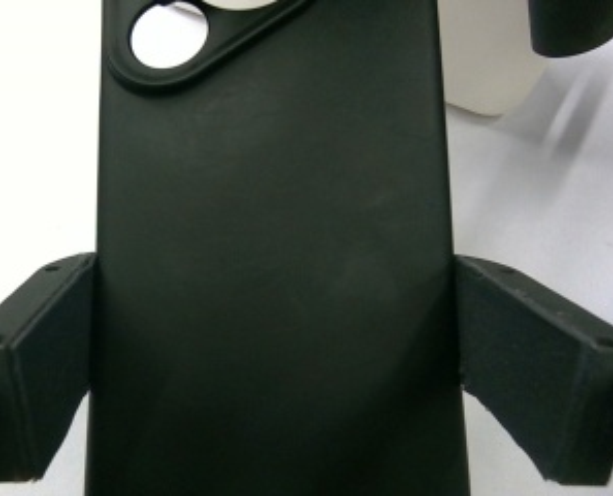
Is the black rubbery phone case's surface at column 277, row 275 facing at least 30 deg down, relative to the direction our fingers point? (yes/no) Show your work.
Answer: Normal (right, down, forward): [0.08, -0.06, -0.99]
Fingers: [-0.15, -0.30, 0.94]
Result: no
